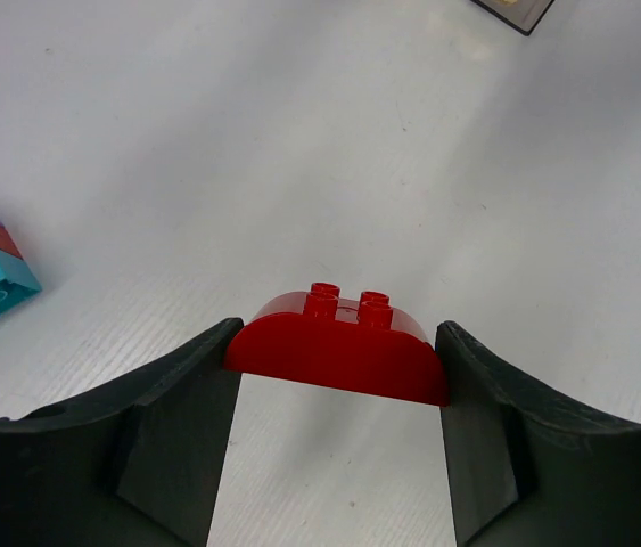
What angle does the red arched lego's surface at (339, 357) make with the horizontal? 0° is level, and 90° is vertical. 26°
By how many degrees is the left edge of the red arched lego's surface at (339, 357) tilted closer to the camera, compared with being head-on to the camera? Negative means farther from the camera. -3
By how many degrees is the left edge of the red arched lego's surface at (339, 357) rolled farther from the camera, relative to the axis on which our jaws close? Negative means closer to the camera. 1
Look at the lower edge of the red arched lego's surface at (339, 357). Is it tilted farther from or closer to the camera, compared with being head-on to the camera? farther from the camera
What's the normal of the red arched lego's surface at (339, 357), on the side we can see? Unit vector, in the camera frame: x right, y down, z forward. (-0.08, 0.19, -0.98)
